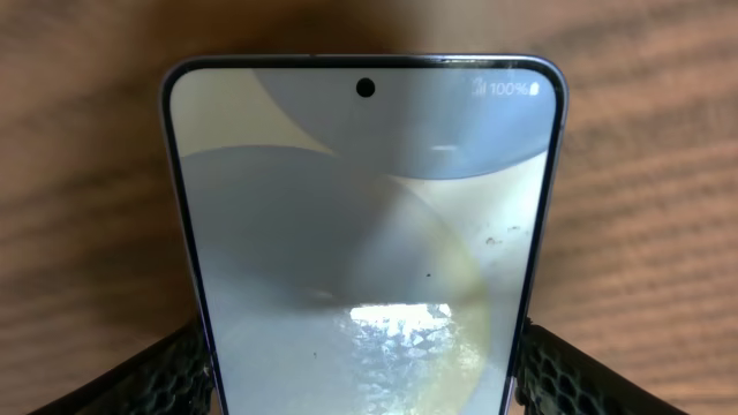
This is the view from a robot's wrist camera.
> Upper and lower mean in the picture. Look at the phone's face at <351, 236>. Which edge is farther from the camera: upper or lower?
Lower
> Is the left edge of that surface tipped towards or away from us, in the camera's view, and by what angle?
0 degrees
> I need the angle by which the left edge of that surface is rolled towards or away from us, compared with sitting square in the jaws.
3 degrees towards
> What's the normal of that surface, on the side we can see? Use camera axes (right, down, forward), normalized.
[0.05, 0.37, -0.93]
